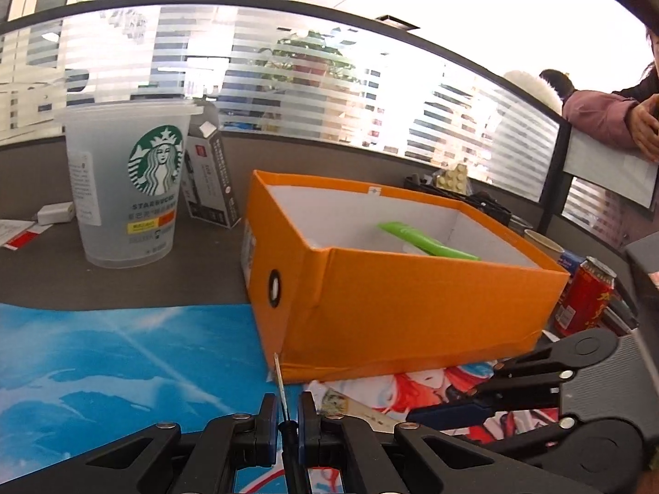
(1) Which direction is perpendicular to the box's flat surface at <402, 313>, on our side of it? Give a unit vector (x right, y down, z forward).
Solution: x=0.32, y=0.38, z=-0.87
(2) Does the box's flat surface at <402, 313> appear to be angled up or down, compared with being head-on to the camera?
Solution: down
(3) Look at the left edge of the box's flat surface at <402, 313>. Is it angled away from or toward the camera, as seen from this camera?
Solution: toward the camera
